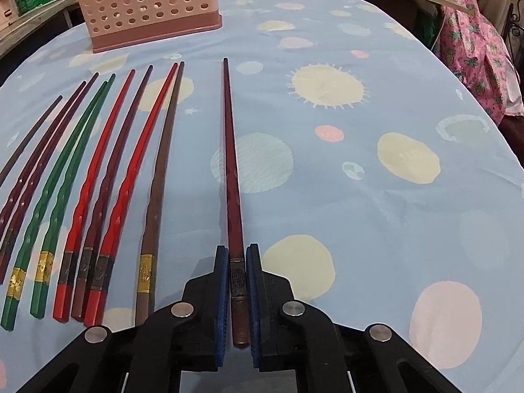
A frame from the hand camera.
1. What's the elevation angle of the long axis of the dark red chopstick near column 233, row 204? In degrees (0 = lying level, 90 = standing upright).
2 deg
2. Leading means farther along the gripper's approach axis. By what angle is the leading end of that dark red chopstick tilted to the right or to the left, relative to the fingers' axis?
4 deg left
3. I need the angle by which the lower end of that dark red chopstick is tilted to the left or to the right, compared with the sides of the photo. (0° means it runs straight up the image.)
4 deg right
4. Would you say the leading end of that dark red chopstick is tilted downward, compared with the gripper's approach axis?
No
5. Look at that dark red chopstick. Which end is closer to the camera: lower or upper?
Lower
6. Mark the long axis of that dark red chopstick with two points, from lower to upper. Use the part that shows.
column 242, row 349 and column 224, row 58
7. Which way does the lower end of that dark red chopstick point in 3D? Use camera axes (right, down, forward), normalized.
(0.11, 0.79, -0.60)
